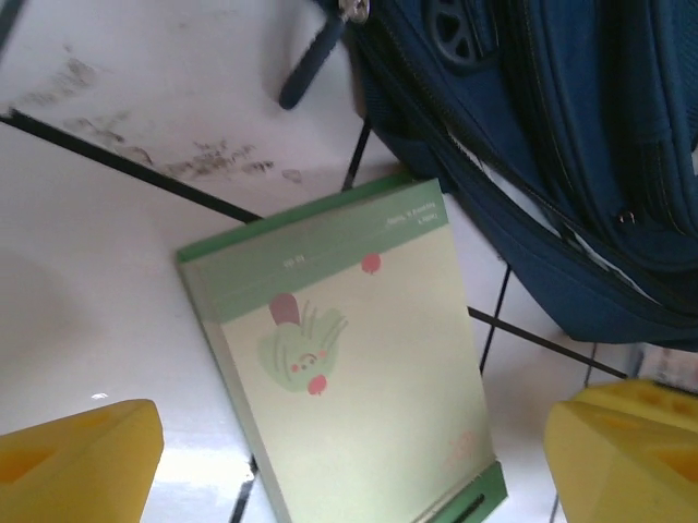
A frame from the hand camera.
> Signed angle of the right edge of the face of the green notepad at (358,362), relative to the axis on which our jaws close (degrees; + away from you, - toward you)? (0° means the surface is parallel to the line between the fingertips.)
34
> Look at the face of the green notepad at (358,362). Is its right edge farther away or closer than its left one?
farther away
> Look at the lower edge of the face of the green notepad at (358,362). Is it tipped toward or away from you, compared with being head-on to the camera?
away from me
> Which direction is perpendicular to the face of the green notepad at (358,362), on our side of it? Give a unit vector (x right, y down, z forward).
x=0.56, y=0.07, z=-0.83
